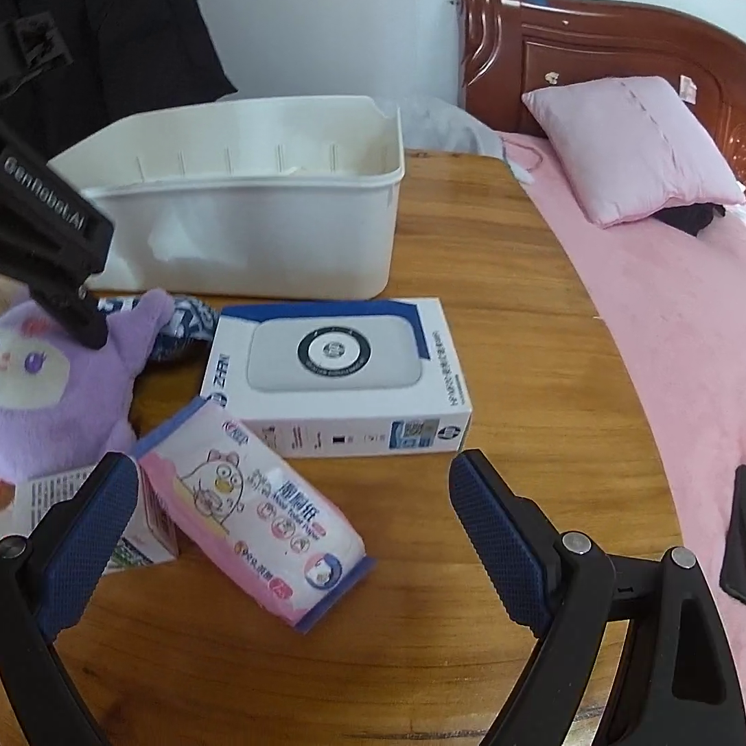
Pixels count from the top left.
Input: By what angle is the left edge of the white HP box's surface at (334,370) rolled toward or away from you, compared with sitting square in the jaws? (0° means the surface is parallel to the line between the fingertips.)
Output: 6° away from me.
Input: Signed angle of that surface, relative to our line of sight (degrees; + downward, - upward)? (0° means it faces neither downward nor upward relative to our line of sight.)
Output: -41
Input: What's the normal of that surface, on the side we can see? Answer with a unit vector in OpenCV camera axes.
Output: x=0.04, y=-0.66, z=-0.75
